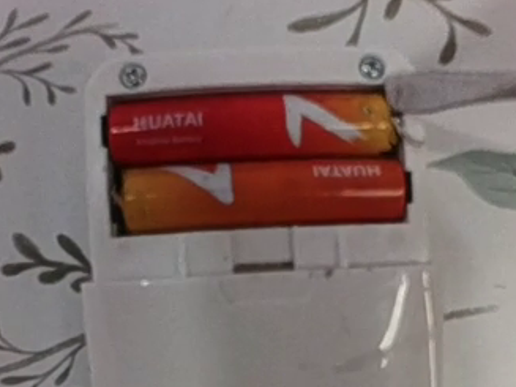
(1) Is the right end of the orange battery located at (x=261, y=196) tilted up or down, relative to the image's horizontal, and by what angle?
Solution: 2° up
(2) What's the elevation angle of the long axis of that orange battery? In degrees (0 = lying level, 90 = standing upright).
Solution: 3°
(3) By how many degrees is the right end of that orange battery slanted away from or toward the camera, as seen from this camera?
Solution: 3° away
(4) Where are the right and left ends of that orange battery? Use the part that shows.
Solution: (x=406, y=193) and (x=116, y=204)
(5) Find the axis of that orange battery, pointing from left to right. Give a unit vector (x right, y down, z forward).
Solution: [1.00, -0.04, 0.04]
